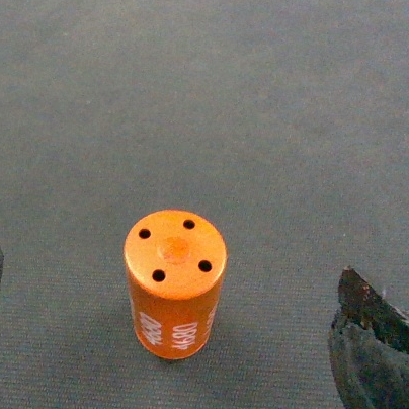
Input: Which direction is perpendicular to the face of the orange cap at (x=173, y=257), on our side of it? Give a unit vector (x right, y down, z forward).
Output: x=0.11, y=-0.63, z=-0.77
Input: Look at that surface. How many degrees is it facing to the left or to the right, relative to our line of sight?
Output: right by 4°
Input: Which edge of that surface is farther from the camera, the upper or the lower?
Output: upper
